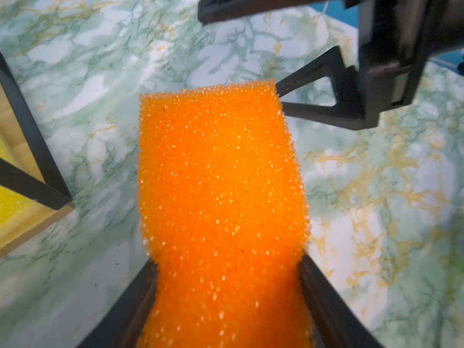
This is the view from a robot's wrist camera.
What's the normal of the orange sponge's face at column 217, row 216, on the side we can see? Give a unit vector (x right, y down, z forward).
[0.05, -0.34, -0.94]
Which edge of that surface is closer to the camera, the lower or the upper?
The lower edge
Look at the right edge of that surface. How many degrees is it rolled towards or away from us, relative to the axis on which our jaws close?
Away from us by 2°
